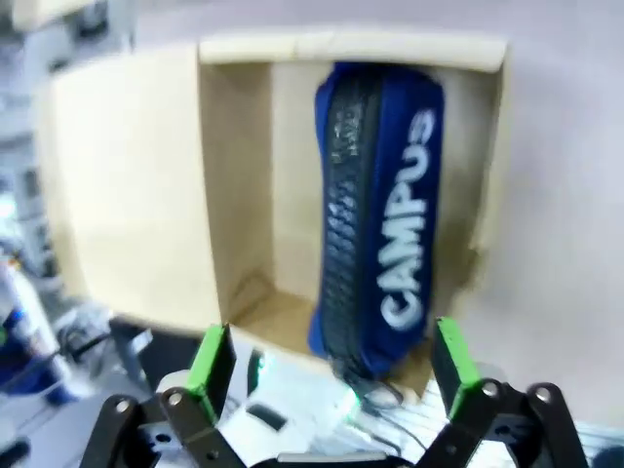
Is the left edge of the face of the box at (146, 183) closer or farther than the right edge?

farther

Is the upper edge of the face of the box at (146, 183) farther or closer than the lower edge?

closer

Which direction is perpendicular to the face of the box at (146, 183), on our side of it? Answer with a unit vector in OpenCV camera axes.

[-0.27, 0.38, -0.89]

